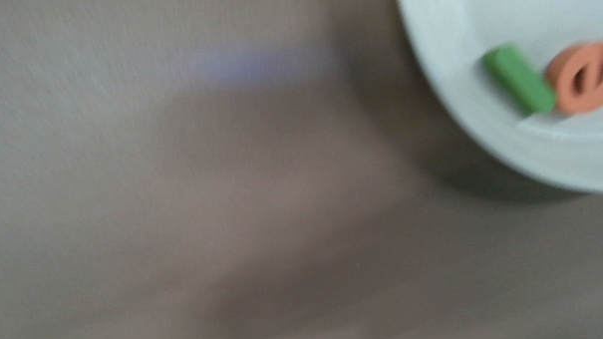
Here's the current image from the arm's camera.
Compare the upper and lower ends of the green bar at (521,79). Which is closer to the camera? upper
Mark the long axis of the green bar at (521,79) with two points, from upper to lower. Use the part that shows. (493,47) and (550,111)
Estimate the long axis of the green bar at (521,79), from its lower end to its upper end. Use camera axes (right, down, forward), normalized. (-0.75, -0.64, -0.13)
